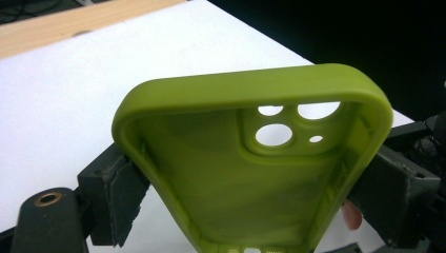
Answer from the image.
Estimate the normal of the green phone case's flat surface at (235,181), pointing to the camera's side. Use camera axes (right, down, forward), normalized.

[-0.01, 0.63, -0.77]

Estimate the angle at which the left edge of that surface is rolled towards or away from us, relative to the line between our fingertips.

1 degree away

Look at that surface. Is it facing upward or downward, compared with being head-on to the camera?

down

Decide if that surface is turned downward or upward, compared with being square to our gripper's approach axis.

down

